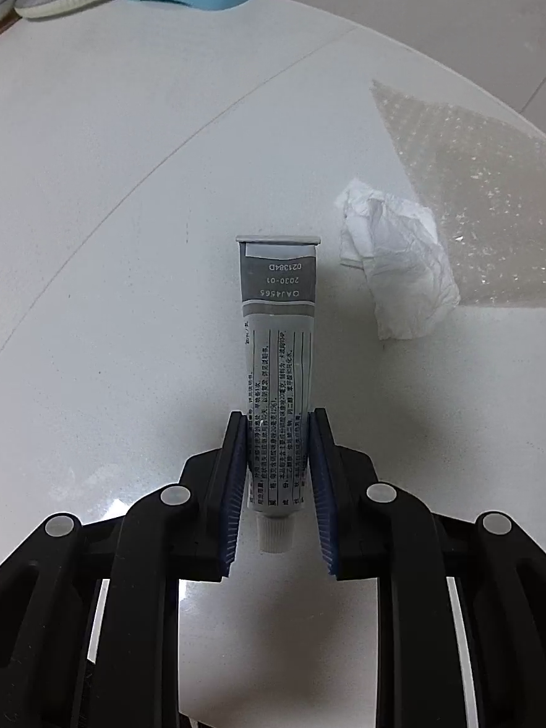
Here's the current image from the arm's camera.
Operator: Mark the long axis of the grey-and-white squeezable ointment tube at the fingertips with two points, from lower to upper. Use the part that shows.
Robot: (274, 552) and (282, 236)
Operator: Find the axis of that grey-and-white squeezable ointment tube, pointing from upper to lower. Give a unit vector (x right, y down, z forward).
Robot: [-0.03, 1.00, -0.08]
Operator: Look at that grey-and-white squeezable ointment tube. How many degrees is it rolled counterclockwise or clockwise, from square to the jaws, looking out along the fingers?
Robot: 1 degree CW
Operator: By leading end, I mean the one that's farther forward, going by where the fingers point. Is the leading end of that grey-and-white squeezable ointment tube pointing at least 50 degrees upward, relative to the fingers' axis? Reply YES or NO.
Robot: YES
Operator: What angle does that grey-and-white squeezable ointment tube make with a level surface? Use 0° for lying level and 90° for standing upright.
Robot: 9 degrees
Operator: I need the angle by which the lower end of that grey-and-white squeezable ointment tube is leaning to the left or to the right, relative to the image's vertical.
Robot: 1 degree left
